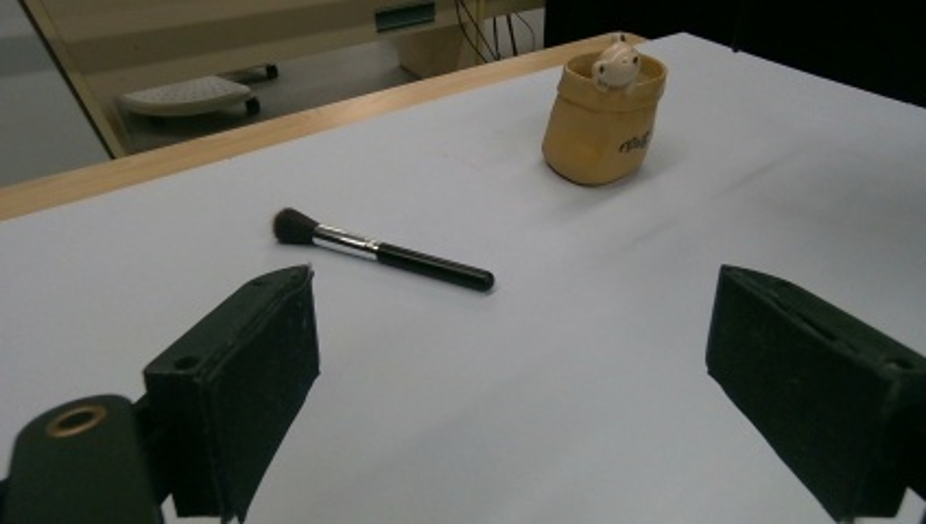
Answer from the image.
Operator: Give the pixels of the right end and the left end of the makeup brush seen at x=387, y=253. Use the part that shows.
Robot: x=492, y=283 and x=274, y=221
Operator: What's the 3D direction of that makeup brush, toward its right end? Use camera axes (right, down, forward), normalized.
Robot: [0.94, 0.26, -0.24]
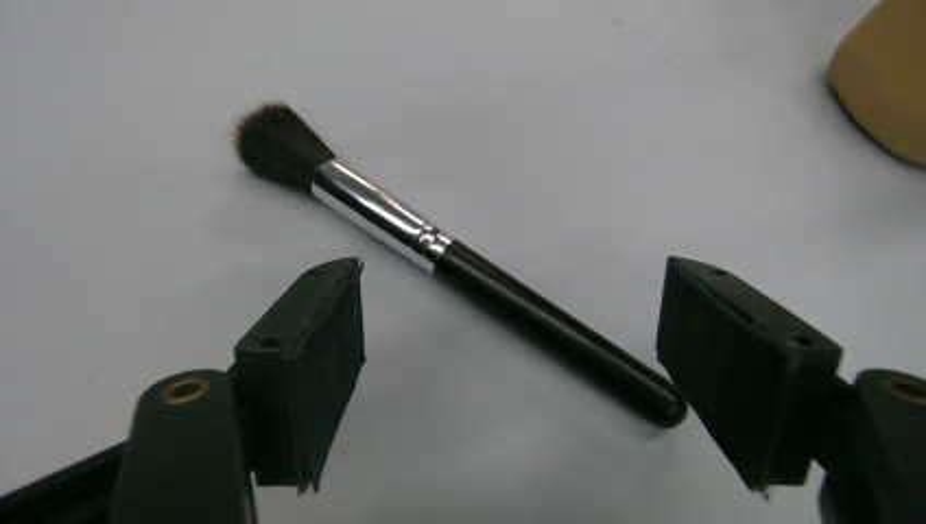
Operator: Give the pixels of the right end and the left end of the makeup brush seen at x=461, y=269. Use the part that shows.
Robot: x=683, y=417 and x=241, y=121
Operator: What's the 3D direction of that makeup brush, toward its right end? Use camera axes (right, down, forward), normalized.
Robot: [0.81, 0.54, -0.22]
